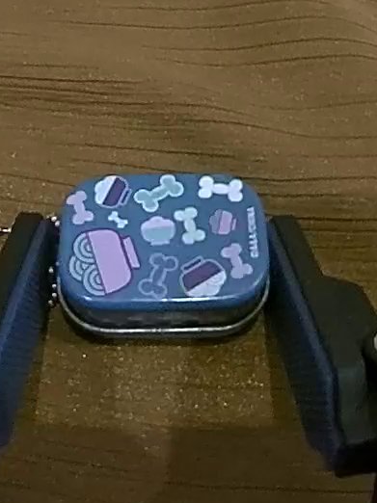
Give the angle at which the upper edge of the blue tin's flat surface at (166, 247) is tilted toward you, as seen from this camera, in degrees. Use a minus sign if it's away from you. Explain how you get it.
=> Normal (right, down, forward): (0.02, -0.31, -0.95)
Result: -19
